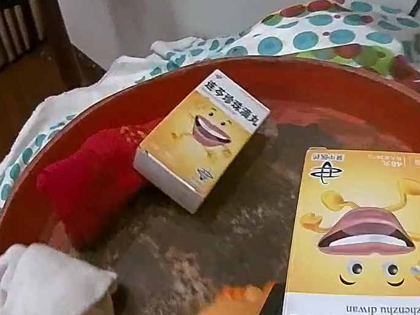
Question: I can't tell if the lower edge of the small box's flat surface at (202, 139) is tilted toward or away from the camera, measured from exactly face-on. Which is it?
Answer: Toward.

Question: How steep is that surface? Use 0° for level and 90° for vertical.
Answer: 32°.

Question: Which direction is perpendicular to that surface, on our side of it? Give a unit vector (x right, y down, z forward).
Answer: (0.25, -0.47, -0.84)

